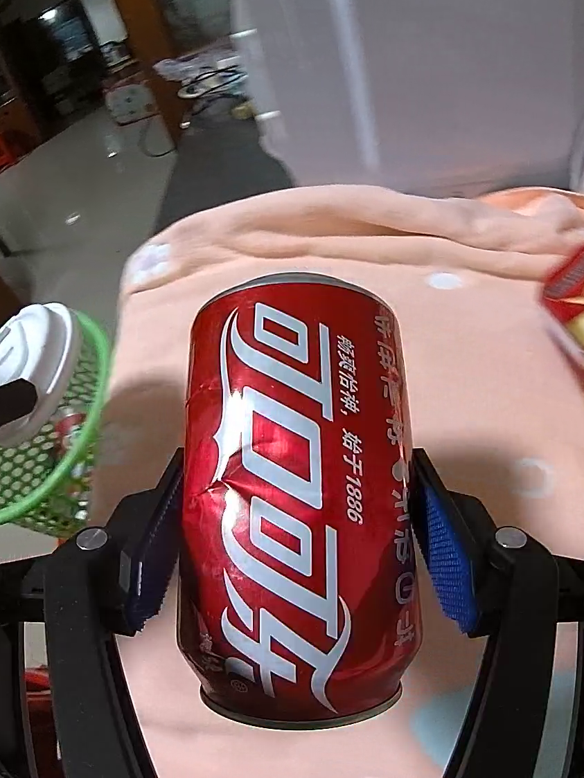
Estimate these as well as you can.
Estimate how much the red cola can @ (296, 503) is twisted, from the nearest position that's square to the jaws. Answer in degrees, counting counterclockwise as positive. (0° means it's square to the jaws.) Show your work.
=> Ends: upper (288, 273); lower (305, 727)
Axis, lower to upper (right, down, forward): (-0.03, -0.94, 0.34)
Fingers: (0.01, -0.34, 0.94)
Result: 3
